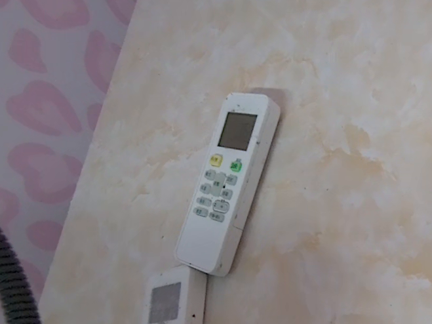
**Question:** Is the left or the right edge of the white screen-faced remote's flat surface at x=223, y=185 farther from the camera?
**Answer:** left

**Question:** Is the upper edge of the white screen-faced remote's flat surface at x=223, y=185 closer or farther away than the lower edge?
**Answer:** farther away

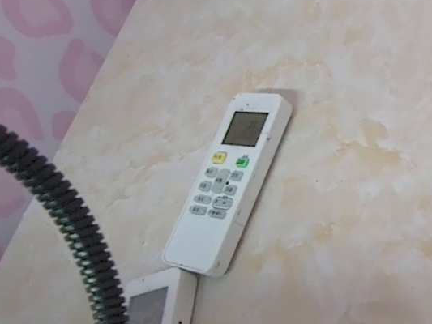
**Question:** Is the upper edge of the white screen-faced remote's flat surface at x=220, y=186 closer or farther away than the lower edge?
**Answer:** farther away

